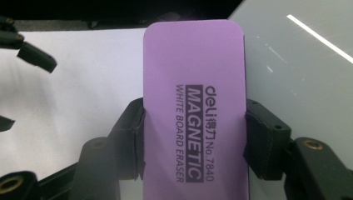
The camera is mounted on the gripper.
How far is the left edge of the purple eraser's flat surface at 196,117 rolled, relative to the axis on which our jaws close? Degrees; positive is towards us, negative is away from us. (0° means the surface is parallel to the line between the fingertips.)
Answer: -4
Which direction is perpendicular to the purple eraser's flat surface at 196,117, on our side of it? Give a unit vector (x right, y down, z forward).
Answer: x=-0.06, y=-0.06, z=-1.00
